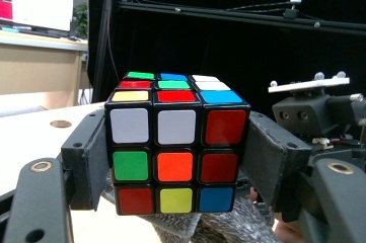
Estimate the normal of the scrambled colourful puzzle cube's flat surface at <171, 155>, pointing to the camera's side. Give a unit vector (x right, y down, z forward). (0.10, 0.33, -0.94)
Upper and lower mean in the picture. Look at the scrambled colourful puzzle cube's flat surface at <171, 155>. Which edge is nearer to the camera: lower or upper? the upper edge
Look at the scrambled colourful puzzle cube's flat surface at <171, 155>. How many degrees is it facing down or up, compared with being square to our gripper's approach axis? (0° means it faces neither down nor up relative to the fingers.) 2 degrees down
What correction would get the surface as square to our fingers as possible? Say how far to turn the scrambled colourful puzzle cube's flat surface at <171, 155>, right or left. turn it 2 degrees right
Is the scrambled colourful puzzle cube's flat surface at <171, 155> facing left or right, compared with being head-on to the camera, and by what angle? 3 degrees right
